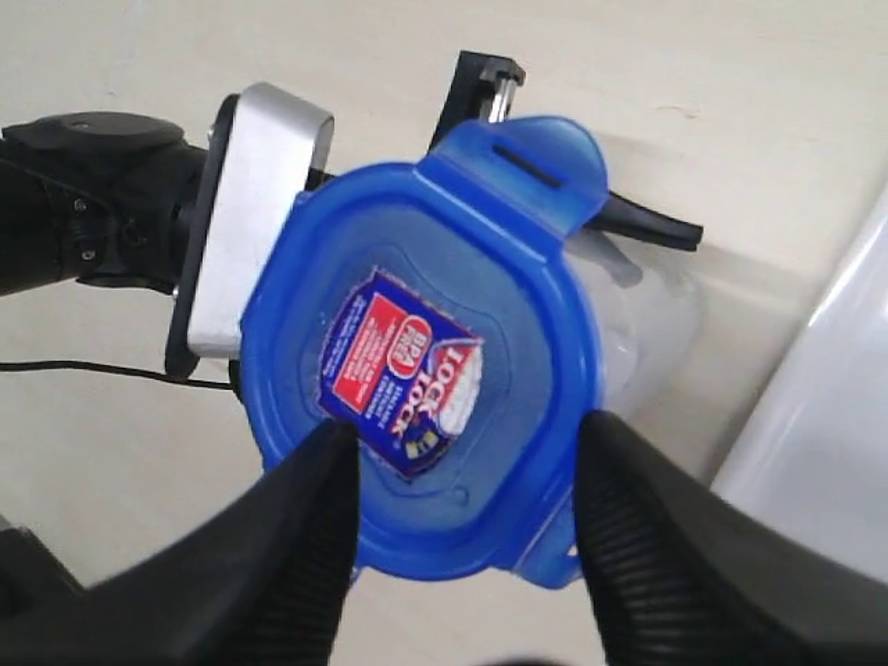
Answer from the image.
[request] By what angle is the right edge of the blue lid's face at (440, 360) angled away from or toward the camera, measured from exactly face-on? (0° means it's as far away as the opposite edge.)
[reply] Toward the camera by 29°
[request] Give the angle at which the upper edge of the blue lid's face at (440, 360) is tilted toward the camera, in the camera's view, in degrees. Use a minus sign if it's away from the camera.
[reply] 8
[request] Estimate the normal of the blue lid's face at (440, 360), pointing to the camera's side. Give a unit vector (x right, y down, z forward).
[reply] (-0.48, 0.09, -0.87)
